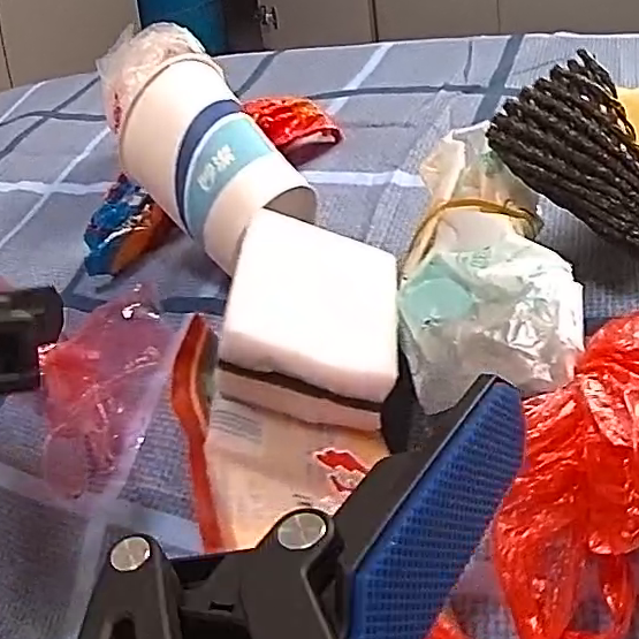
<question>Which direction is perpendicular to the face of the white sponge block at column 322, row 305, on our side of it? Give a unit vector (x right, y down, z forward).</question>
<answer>x=0.34, y=-0.65, z=-0.68</answer>
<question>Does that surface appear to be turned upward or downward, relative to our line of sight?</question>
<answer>Up</answer>
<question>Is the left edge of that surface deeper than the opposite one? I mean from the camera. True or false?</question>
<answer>False</answer>
